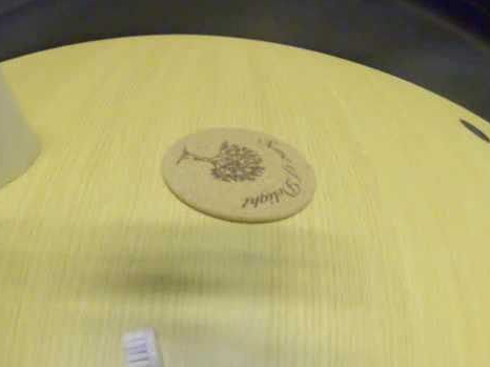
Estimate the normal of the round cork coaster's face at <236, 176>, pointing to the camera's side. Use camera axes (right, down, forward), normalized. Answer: [0.18, -0.69, -0.70]
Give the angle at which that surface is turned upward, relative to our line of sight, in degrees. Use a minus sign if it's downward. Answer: 46
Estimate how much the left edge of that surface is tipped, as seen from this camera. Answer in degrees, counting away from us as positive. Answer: -12
